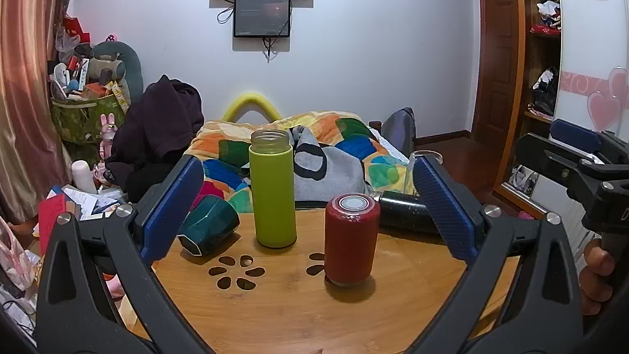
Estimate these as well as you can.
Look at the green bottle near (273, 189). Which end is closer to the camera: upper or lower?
The upper end.
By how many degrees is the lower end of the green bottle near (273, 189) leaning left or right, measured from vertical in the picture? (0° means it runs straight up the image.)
1 degree right.
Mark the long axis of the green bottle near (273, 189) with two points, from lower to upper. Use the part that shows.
(275, 247) and (272, 129)
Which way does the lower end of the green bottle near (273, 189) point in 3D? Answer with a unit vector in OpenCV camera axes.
x=-0.04, y=0.91, z=0.41
